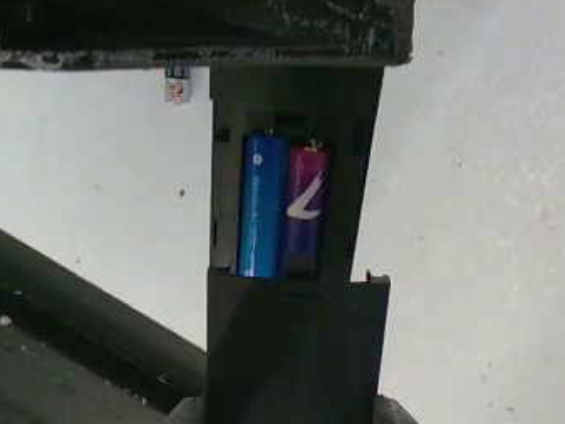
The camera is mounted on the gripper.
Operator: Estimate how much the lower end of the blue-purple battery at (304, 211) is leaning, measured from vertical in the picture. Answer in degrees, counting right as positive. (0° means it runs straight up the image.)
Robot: -5
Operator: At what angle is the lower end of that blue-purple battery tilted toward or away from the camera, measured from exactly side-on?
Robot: away by 8°
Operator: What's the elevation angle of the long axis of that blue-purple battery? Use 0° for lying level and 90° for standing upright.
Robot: 6°
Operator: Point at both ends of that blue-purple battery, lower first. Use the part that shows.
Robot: (299, 275) and (310, 144)
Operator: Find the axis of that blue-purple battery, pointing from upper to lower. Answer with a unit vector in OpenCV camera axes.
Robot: x=-0.08, y=0.99, z=0.14
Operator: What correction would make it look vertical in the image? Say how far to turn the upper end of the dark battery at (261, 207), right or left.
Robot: turn it left by 4°
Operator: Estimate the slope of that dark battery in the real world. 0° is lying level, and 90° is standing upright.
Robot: 6°
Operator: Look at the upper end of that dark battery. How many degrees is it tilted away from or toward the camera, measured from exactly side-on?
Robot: toward by 7°
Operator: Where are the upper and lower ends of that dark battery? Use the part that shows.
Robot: (267, 135) and (256, 277)
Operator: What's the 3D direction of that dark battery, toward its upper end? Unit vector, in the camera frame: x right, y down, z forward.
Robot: x=0.09, y=-0.99, z=-0.13
